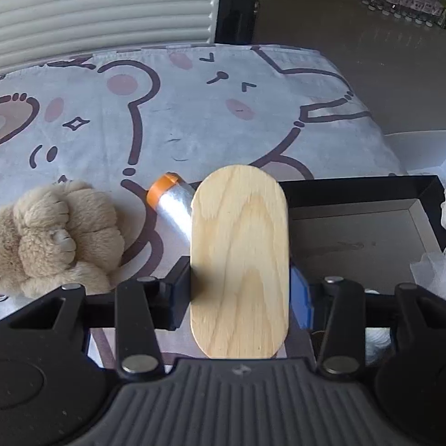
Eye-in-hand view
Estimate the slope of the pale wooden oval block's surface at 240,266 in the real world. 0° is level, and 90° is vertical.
28 degrees

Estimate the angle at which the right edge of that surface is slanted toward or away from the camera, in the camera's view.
toward the camera by 3 degrees

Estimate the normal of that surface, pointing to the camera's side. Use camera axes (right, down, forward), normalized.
[-0.11, -0.06, -0.99]

